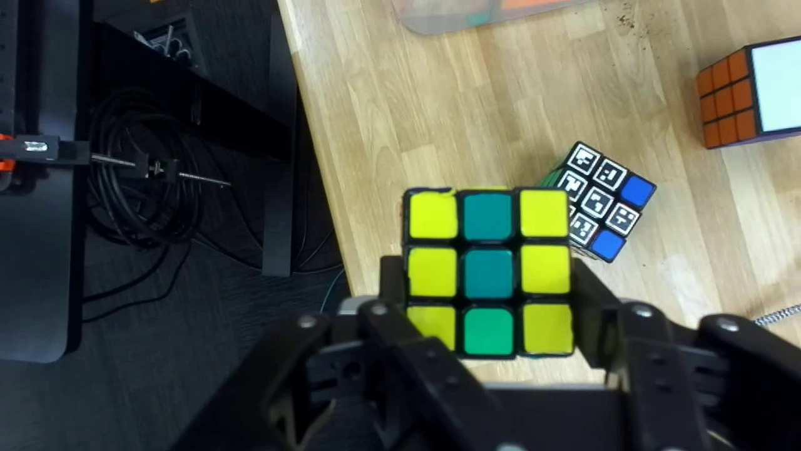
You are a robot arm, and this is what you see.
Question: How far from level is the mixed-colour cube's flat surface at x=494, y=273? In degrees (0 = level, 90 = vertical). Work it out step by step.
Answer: Normal (right, down, forward): x=-0.04, y=-0.13, z=-0.99
Up: x=-0.10, y=0.01, z=-0.99
Result: 9°

